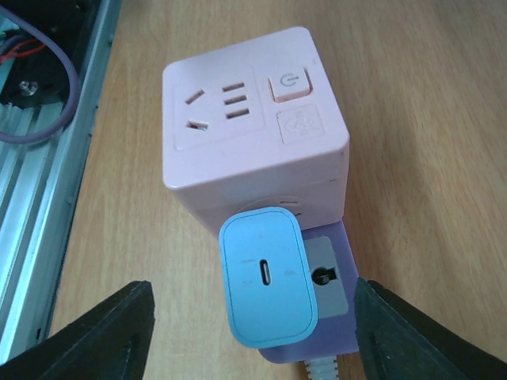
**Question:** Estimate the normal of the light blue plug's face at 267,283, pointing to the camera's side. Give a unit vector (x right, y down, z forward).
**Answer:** [-0.19, -0.39, -0.90]

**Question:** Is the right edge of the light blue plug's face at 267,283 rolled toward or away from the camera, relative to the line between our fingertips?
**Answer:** toward the camera

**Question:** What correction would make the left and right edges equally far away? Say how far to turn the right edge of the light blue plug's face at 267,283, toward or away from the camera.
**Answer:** turn it 9° away from the camera

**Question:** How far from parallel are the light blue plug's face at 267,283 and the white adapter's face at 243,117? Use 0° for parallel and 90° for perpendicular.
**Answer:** 3°

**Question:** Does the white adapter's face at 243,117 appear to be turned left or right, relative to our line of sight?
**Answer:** left

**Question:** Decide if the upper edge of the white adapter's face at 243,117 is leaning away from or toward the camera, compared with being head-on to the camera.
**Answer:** away from the camera

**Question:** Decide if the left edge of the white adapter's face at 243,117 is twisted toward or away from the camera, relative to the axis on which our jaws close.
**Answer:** away from the camera

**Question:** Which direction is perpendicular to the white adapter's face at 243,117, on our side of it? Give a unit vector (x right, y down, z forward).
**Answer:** [-0.20, -0.43, -0.88]

